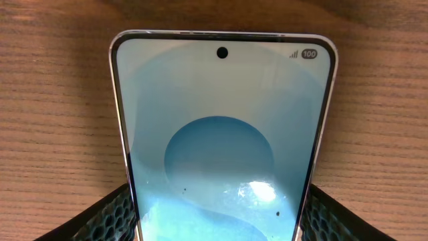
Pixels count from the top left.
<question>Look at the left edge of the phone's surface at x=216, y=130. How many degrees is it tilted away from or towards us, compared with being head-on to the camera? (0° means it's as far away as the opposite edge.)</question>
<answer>Away from us by 1°</answer>
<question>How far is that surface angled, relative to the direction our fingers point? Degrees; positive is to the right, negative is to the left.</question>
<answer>-1</answer>
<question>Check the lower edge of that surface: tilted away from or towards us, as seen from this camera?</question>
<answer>Away from us</answer>
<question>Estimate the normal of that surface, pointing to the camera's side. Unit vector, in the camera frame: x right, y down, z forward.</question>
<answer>[-0.03, 0.36, -0.93]</answer>
